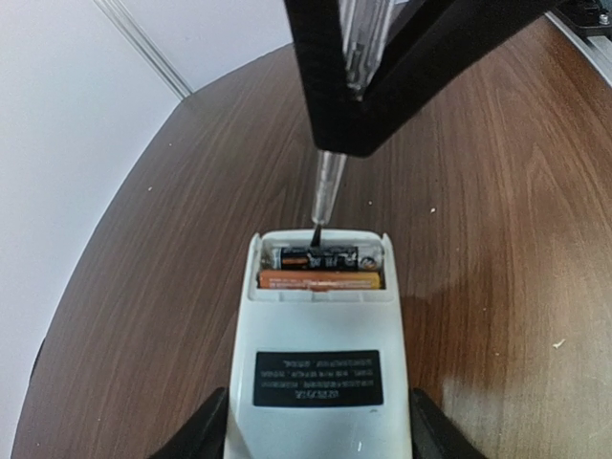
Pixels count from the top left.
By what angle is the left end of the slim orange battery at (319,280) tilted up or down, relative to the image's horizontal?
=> 1° up
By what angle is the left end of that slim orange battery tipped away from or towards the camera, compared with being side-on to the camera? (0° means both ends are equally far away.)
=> 1° away
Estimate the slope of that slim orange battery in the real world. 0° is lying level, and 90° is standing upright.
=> 27°
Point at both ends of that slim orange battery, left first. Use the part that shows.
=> (259,278) and (380,281)
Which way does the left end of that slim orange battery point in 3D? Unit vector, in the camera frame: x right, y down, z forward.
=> x=-1.00, y=-0.01, z=0.07
